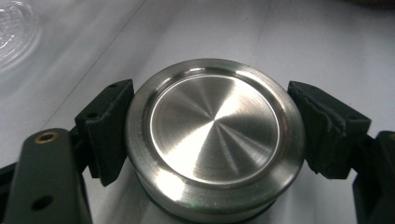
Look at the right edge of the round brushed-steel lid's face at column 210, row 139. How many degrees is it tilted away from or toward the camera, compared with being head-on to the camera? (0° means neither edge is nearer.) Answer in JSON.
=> {"direction": "away", "degrees": 4}
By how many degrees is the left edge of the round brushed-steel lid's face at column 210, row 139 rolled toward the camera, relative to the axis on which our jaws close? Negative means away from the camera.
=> 1
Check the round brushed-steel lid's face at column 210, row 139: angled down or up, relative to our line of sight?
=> up
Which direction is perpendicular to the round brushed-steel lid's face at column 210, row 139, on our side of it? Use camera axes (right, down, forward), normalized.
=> x=0.01, y=-0.54, z=-0.84
